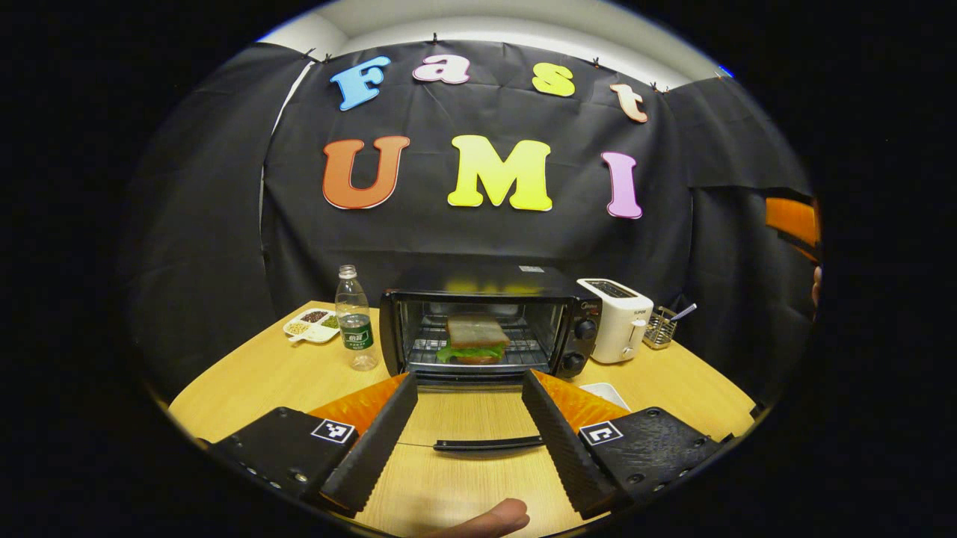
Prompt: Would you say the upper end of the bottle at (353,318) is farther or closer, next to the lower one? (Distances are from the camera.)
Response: Closer

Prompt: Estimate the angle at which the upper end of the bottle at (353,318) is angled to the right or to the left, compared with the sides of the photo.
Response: 10° to the left

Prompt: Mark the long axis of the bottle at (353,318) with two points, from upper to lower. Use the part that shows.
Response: (346,264) and (365,370)

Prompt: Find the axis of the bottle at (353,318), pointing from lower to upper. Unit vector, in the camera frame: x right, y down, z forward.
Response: x=-0.02, y=-0.99, z=-0.10

